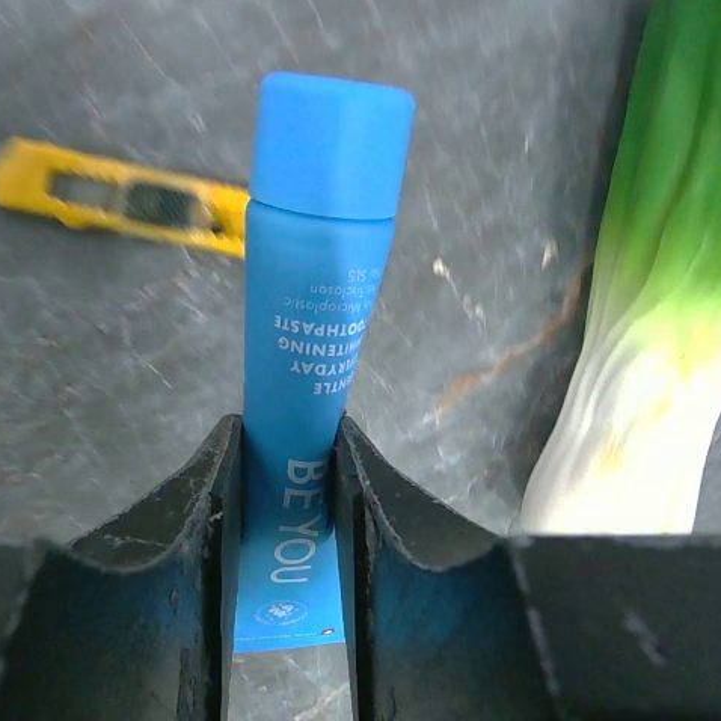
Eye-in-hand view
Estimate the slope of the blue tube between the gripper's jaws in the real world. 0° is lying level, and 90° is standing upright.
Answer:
21°.
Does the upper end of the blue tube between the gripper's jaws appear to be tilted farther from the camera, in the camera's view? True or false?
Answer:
False.
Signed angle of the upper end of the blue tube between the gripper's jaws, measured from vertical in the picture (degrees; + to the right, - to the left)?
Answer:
6
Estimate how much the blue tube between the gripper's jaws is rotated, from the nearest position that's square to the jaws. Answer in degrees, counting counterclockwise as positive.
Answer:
-6
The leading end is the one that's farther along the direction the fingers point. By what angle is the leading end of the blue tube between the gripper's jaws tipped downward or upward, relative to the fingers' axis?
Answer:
69° up.
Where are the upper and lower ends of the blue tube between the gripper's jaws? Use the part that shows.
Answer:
(334, 78) and (273, 637)
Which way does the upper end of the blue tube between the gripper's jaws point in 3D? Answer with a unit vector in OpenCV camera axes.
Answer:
x=0.14, y=-0.86, z=-0.48
